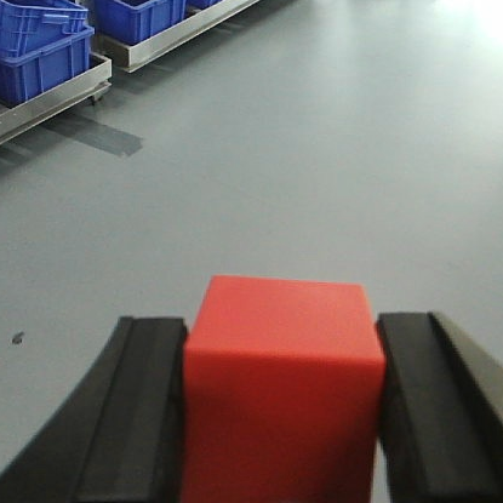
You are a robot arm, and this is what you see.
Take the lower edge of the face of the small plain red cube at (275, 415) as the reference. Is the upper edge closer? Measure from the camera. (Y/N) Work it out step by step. Normal (right, down, forward): [-0.08, 0.40, -0.91]
Result: Y
